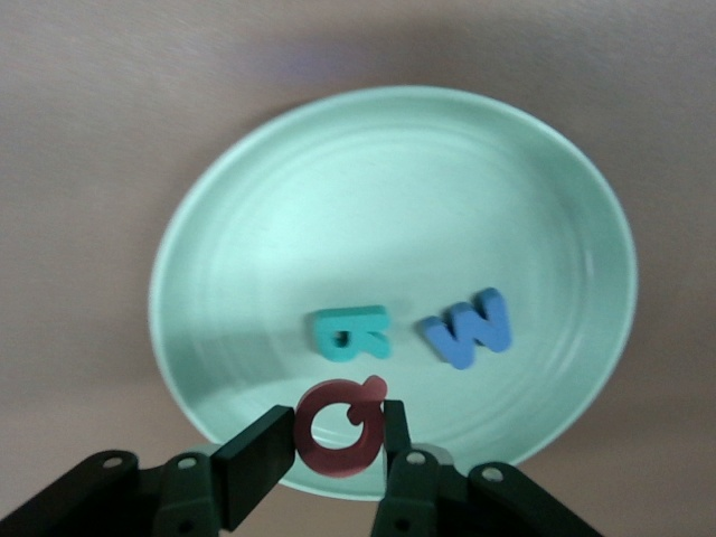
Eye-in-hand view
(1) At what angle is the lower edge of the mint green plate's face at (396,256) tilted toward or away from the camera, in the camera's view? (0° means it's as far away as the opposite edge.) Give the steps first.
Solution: Normal (right, down, forward): (0.05, 0.43, -0.90)
Result: 24° away
